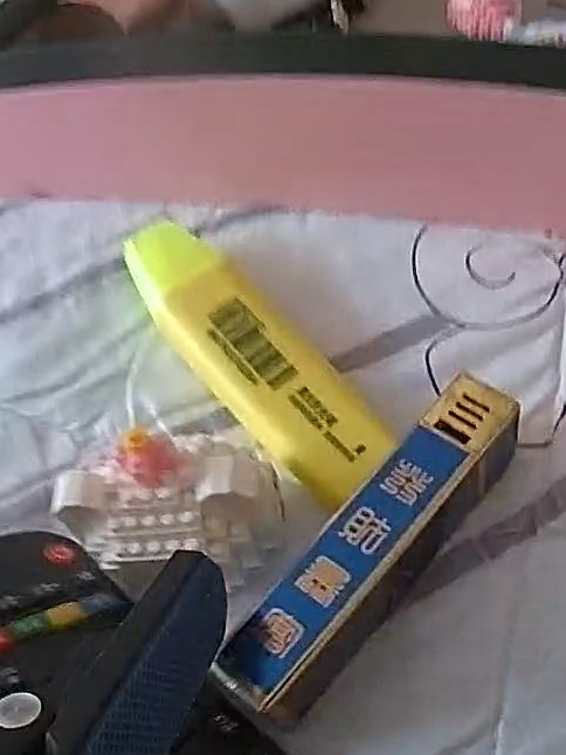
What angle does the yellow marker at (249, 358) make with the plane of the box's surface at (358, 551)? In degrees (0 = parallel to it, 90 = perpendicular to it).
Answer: 5 deg.
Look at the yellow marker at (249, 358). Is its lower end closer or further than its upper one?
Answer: Closer.
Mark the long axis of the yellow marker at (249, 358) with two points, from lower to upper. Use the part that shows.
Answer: (364, 483) and (138, 230)
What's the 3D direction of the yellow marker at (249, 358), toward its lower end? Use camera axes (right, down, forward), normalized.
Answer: x=0.59, y=0.63, z=-0.51
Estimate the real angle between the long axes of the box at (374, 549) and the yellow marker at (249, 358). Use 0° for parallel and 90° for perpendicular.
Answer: 80 deg.
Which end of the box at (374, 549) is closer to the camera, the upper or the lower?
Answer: The lower end.
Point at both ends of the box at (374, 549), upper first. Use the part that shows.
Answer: (505, 392) and (242, 703)
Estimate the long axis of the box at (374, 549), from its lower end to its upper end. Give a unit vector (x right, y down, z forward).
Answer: x=0.68, y=-0.66, z=0.32
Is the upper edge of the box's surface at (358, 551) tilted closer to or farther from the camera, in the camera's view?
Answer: Farther from the camera.
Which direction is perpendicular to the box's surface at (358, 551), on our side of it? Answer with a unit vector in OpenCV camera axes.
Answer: x=-0.20, y=-0.59, z=-0.79
